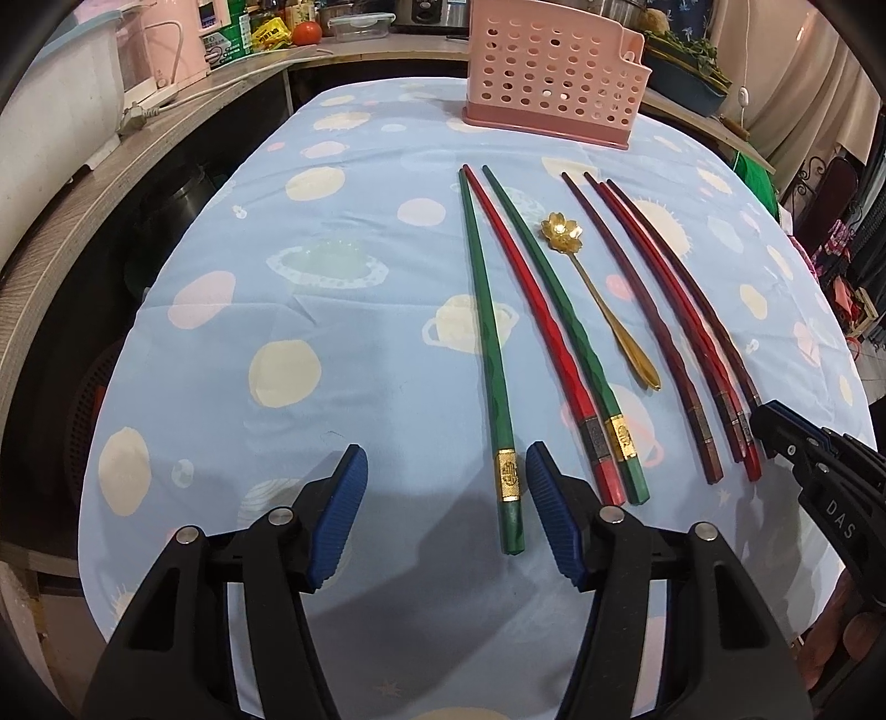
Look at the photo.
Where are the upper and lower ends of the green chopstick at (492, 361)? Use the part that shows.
(461, 169) and (513, 554)
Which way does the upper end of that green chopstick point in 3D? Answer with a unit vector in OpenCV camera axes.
x=-0.05, y=-0.87, z=0.49
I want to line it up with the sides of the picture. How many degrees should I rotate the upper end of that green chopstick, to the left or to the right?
Turn it right by 8 degrees.
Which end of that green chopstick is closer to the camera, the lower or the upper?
Lower.
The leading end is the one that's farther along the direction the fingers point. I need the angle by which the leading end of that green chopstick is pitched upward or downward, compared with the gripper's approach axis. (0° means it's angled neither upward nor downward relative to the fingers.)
Up by 45 degrees.
